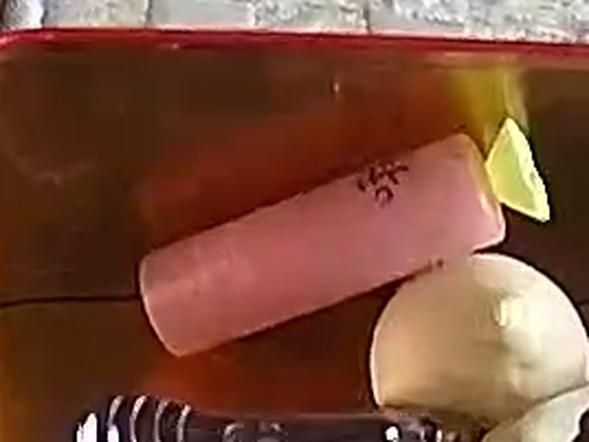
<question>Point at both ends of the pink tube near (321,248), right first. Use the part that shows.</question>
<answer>(494,183) and (147,315)</answer>
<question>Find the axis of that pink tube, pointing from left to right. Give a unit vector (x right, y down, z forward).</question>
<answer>[0.91, -0.35, -0.22]</answer>
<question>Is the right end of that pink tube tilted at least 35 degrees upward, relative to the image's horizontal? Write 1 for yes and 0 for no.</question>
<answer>0</answer>
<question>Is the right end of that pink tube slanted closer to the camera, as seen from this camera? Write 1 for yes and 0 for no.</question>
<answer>1</answer>
